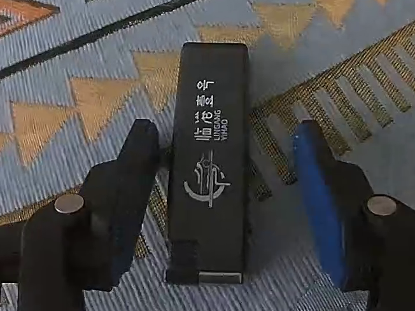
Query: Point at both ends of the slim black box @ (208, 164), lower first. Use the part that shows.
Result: (204, 285) and (214, 42)
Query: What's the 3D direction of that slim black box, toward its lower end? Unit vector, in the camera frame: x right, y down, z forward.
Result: (-0.04, 0.95, -0.31)
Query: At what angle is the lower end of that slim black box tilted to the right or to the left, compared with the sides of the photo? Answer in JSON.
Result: {"direction": "left", "degrees": 2}
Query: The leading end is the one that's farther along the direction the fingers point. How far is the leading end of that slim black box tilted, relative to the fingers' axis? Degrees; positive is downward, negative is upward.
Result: -38
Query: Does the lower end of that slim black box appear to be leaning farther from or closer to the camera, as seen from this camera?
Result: Closer.
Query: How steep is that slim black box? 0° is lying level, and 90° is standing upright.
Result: 1°.
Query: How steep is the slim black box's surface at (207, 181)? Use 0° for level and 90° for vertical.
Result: 2°.
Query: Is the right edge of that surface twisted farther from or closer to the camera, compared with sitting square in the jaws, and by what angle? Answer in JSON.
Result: {"direction": "closer", "degrees": 2}
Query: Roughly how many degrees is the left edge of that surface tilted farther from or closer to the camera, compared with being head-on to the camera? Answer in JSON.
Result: {"direction": "farther", "degrees": 3}
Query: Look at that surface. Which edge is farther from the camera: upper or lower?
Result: Upper.
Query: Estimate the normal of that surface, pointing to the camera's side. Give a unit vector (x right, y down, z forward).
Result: (-0.05, -0.31, -0.95)
